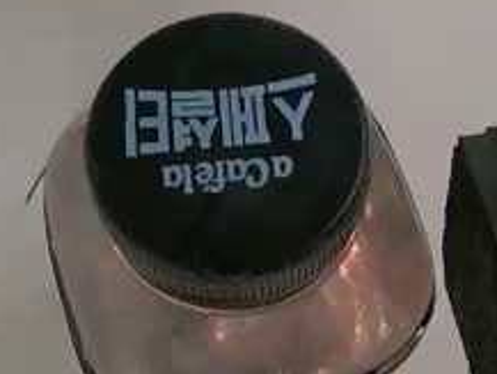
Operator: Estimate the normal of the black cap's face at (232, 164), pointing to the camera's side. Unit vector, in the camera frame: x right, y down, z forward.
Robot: x=0.01, y=-0.28, z=-0.96
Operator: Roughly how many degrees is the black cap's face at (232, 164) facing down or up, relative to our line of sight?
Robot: 18 degrees up
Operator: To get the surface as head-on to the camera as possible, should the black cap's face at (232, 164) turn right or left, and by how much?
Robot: 0 degrees
